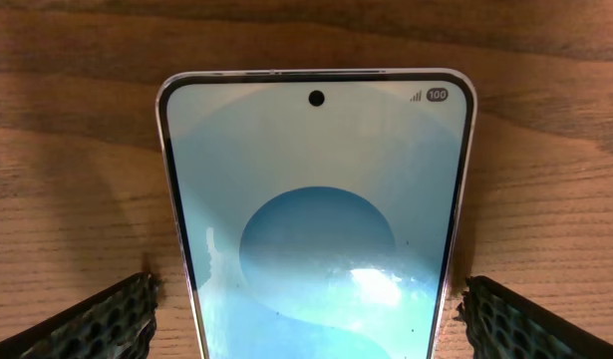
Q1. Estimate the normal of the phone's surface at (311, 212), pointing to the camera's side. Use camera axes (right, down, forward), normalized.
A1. (0.02, 0.31, -0.95)

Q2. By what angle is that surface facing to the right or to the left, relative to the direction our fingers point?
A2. 2° right

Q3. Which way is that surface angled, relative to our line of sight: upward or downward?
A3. Down

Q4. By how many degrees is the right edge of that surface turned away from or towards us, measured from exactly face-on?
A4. 2° away

